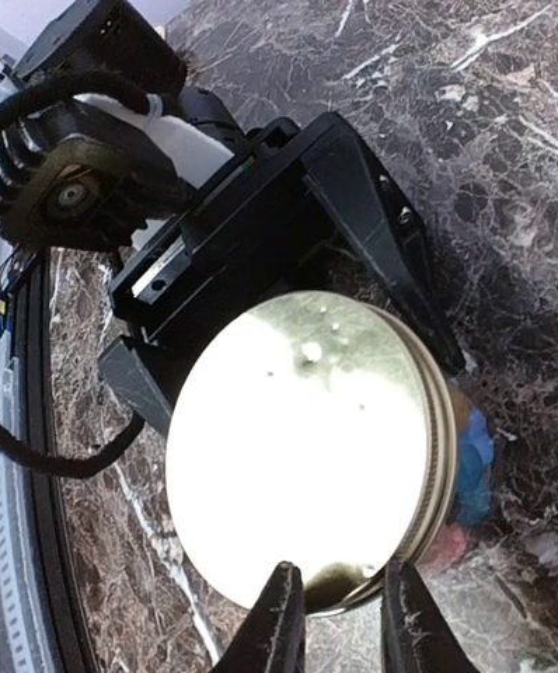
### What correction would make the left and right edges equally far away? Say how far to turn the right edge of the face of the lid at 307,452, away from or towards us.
turn it away from us by 34 degrees

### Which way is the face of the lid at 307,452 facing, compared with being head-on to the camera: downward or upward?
up

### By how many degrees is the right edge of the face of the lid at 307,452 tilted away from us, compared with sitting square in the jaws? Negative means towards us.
-29

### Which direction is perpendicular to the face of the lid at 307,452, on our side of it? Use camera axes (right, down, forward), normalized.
x=-0.59, y=-0.33, z=-0.74

